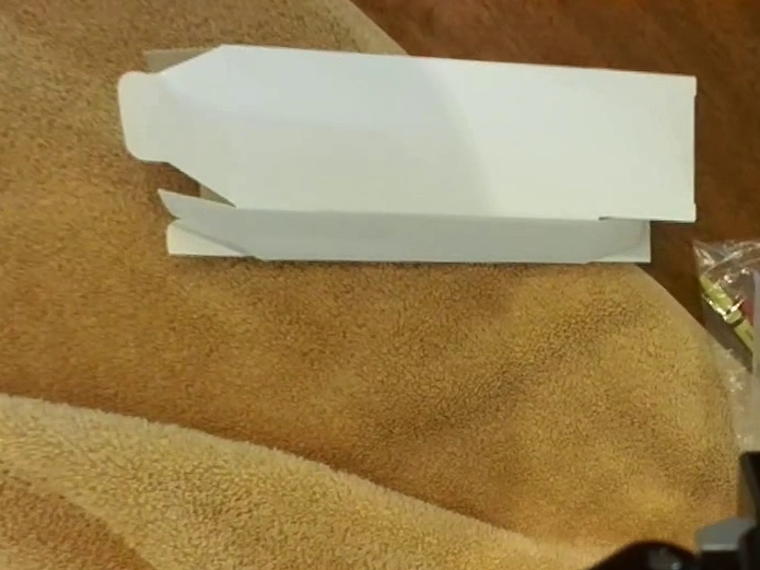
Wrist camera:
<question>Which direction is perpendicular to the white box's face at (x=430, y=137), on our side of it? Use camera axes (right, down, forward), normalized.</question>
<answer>[-0.03, 0.01, -1.00]</answer>
